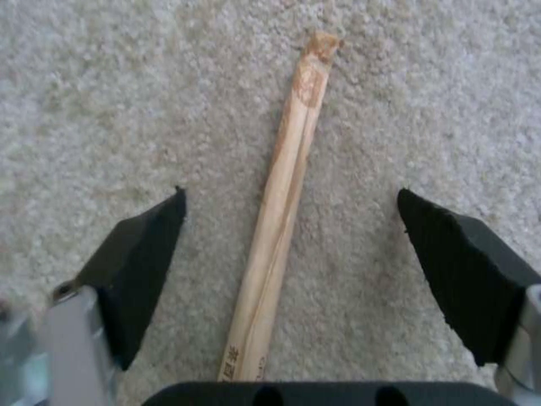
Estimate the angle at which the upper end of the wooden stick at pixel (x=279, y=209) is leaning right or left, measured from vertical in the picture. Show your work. Ends: upper (x=321, y=31); lower (x=237, y=388)
Result: Right by 13 deg.
